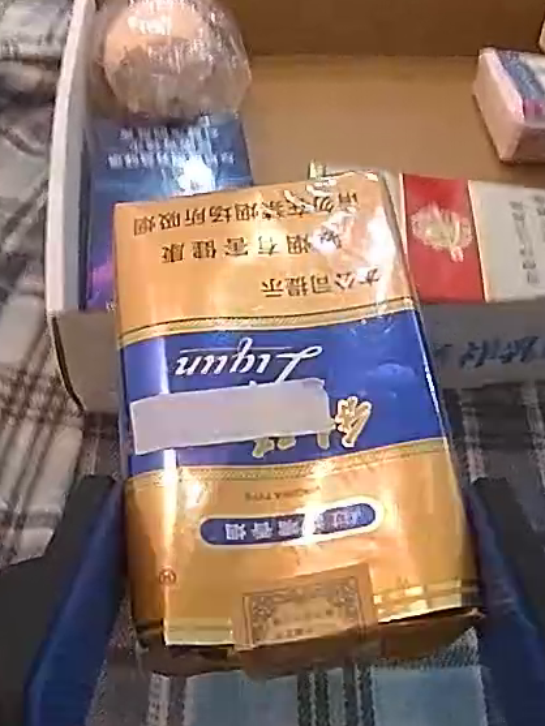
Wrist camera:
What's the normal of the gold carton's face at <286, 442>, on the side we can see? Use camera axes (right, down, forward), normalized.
x=-0.02, y=-0.50, z=-0.86

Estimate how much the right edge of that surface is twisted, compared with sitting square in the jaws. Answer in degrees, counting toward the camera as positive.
1

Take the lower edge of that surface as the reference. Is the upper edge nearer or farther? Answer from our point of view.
Farther.

